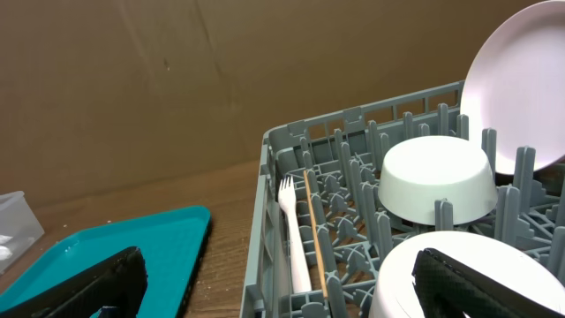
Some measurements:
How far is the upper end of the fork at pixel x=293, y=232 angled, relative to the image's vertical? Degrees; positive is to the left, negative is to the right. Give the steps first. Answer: Ends: upper x=284, y=177; lower x=303, y=292
Result: 10
